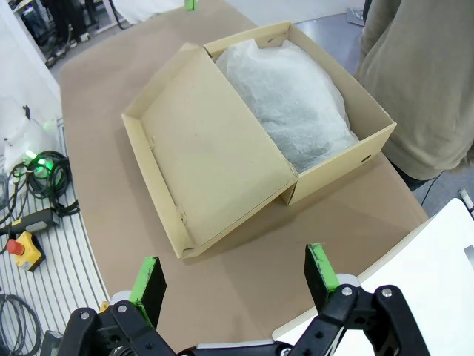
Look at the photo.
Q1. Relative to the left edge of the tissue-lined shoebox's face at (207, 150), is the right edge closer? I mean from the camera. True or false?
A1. True

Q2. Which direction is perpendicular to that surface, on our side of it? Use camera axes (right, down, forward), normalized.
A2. (-0.58, -0.05, -0.82)

